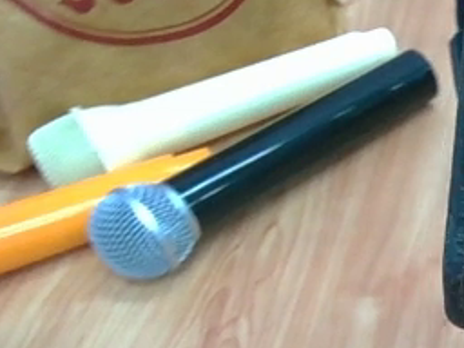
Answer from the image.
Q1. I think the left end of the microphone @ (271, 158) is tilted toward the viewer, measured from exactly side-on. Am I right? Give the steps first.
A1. Ends: left (100, 257); right (430, 66)
Axis, right to left (right, down, forward): [-0.79, 0.50, -0.36]
Result: yes

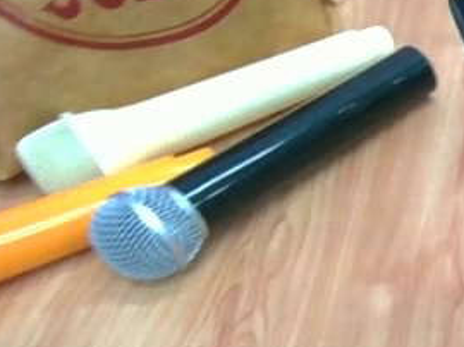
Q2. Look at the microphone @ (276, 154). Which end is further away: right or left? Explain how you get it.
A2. Ends: right (427, 60); left (105, 262)
Axis, left to right (right, down, forward): [0.76, -0.55, 0.35]
Result: right

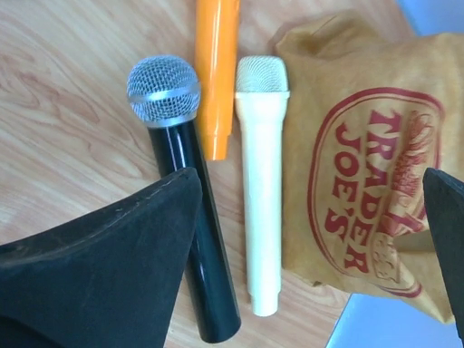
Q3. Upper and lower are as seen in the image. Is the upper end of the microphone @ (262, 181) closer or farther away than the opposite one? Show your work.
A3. Ends: upper (260, 56); lower (264, 316)
Axis, lower to upper (right, down, forward): [-0.04, -0.95, -0.30]
Result: closer

